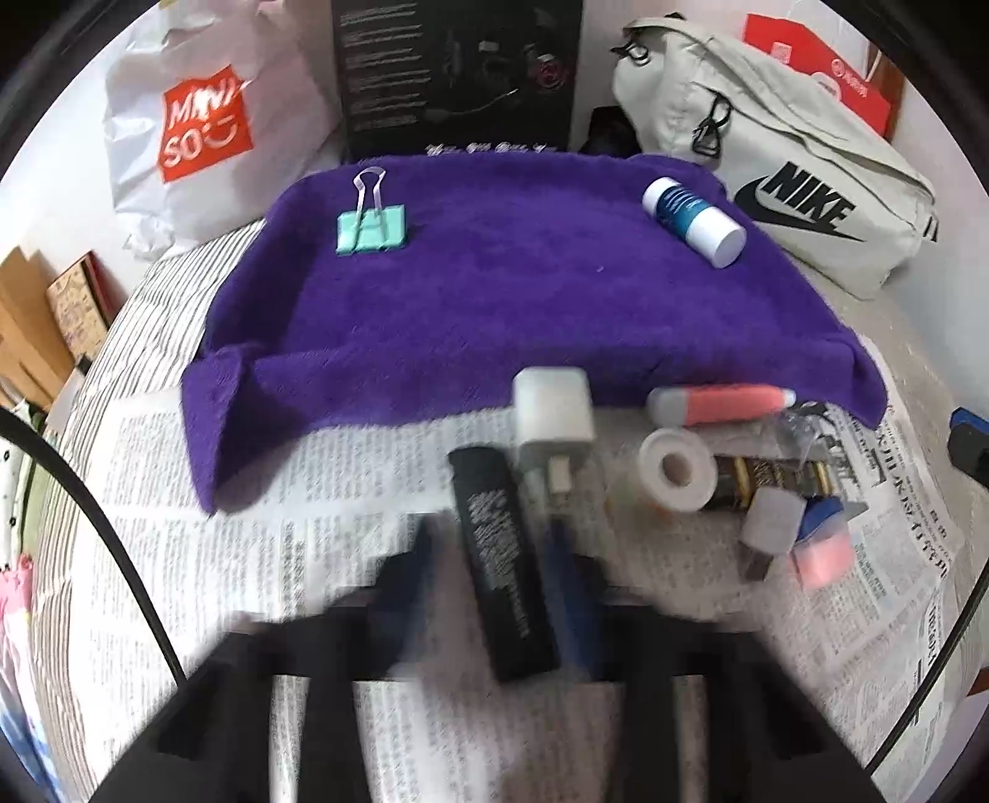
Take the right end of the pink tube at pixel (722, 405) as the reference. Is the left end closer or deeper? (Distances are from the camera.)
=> Closer.
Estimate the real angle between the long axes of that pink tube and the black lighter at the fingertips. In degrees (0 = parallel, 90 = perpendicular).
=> 85°.
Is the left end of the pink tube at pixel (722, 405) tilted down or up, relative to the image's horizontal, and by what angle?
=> 3° down.
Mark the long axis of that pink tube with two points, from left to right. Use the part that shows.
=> (647, 409) and (796, 401)
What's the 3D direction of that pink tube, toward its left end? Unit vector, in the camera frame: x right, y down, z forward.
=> x=-0.99, y=0.06, z=-0.09
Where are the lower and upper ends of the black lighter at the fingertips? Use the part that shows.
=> (526, 678) and (476, 444)
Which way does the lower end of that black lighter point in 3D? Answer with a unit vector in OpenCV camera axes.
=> x=0.20, y=0.77, z=-0.61
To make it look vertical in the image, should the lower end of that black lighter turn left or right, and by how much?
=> Turn it 12° left.
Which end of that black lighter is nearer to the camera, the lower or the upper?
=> The lower end.
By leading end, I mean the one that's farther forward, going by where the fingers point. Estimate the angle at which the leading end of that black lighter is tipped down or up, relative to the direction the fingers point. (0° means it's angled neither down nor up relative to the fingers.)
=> 40° up.
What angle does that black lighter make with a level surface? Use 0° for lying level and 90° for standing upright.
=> 5°.
